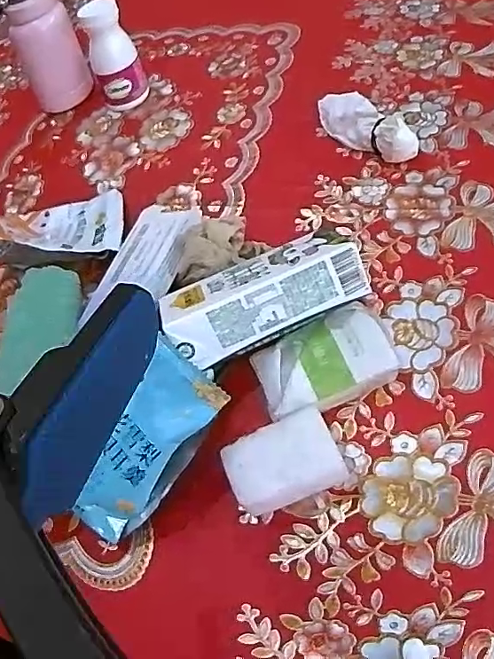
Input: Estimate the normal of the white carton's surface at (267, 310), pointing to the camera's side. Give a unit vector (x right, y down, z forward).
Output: x=0.16, y=0.31, z=-0.94
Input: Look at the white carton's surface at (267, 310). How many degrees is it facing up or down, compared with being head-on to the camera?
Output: 16 degrees down
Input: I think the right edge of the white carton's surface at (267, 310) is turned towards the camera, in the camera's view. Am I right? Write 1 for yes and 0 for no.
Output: 0
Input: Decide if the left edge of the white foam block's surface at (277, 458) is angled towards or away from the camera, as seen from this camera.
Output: away
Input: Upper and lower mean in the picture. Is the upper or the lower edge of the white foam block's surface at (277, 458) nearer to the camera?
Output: lower
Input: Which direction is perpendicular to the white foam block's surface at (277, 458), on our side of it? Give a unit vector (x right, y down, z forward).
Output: x=-0.22, y=-0.47, z=-0.86
